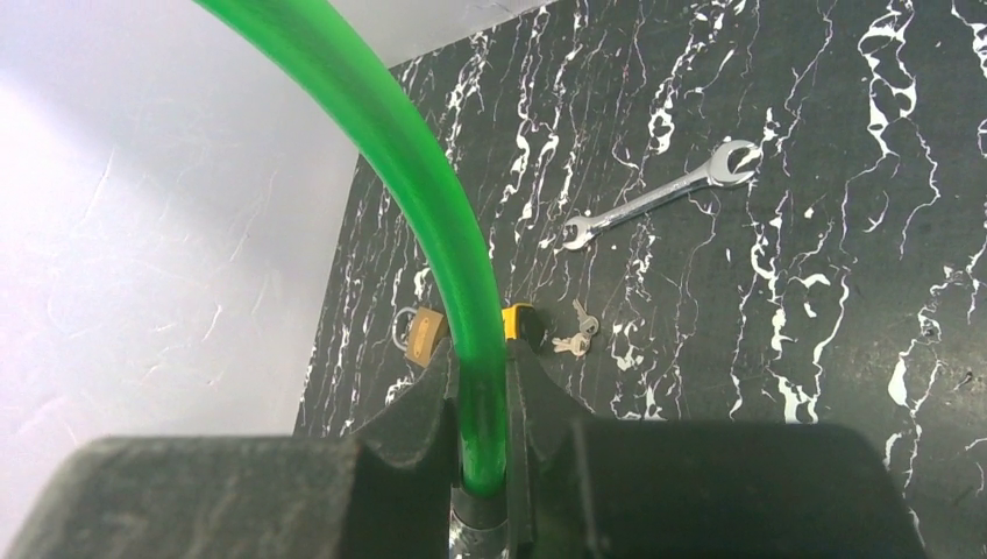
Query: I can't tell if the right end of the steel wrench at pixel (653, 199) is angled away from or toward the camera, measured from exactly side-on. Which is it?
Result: Toward
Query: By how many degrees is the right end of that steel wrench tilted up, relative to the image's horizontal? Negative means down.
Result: 24
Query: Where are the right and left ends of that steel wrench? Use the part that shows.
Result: (760, 151) and (559, 241)
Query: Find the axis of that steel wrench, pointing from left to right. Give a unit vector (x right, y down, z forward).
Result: [0.70, -0.30, -0.65]
